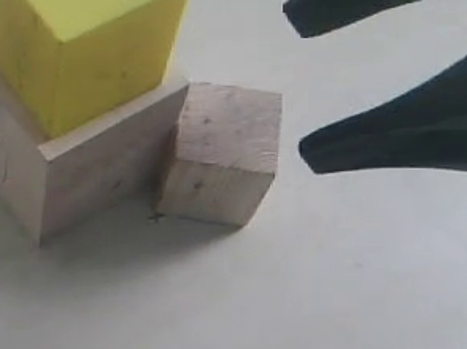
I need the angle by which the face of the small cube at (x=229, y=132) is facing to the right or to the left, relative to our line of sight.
To the right by 17°
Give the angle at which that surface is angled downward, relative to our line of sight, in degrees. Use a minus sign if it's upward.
-38
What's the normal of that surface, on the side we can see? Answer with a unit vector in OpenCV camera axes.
(0.24, -0.56, -0.79)
